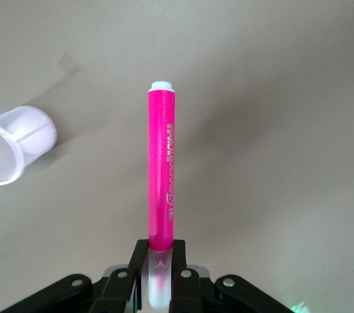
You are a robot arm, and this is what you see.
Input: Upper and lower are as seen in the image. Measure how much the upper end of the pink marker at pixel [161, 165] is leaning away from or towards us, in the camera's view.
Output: 11 degrees towards.
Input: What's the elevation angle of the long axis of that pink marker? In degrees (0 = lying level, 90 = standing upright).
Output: 17 degrees.
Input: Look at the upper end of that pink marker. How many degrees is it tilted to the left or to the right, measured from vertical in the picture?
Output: 0 degrees.
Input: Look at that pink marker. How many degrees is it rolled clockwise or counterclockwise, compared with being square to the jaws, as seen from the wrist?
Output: 1 degree CW.
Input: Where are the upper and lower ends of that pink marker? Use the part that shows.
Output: [161, 81] and [162, 250]
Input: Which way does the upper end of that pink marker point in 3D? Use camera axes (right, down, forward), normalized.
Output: x=0.00, y=-0.99, z=-0.13
